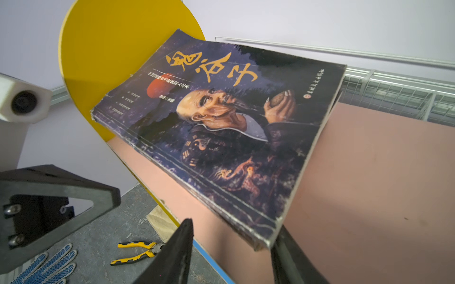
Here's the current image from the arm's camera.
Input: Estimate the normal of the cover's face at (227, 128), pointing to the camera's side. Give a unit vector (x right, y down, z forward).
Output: (-0.22, -0.56, -0.80)
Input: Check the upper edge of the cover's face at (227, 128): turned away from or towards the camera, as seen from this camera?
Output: away from the camera
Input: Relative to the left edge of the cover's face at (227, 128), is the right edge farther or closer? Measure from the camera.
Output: closer
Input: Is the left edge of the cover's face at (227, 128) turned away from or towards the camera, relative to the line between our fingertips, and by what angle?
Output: 12° away from the camera
